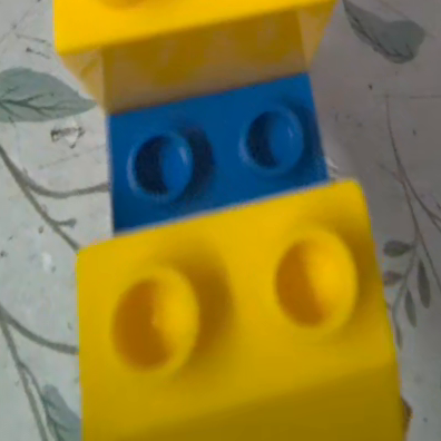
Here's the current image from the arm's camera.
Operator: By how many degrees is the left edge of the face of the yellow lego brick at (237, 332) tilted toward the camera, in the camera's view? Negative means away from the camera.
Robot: 1
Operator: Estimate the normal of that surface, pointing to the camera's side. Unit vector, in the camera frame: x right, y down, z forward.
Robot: (0.00, -0.08, -1.00)
